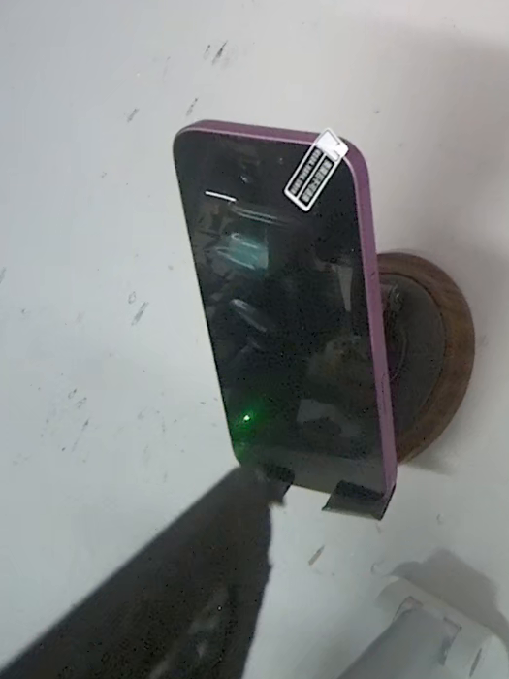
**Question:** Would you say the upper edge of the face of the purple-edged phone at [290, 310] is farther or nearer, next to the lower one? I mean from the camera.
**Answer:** nearer

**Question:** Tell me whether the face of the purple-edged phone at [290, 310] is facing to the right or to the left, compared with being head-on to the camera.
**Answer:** left

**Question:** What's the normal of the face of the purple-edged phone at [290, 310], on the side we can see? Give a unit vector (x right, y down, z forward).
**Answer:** x=-0.57, y=0.56, z=-0.61

